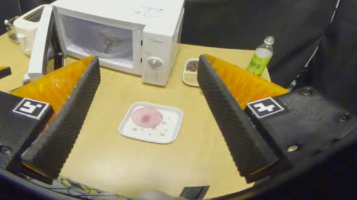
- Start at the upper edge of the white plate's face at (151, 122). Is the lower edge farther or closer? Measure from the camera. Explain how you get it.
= Normal (right, down, forward): (0.16, -0.57, -0.80)
Result: Closer
